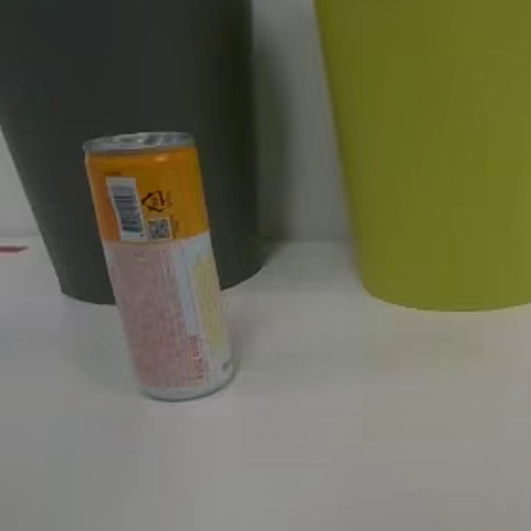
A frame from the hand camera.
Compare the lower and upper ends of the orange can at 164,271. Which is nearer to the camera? the upper end
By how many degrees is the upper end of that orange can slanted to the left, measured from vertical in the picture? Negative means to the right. 10
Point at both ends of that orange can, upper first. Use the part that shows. 139,133 and 187,398
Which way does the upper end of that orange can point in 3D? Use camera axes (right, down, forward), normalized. (-0.09, -0.95, -0.29)
